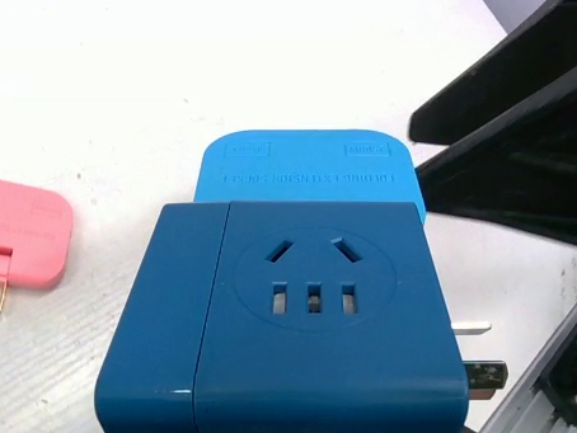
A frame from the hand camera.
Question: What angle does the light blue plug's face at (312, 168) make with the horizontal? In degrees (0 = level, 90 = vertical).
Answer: 32 degrees

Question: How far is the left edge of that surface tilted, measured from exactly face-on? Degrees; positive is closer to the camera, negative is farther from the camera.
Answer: 0

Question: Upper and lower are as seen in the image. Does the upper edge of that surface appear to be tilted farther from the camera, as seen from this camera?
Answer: yes

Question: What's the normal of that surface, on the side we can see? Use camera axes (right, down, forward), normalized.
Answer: (-0.04, -0.77, -0.64)

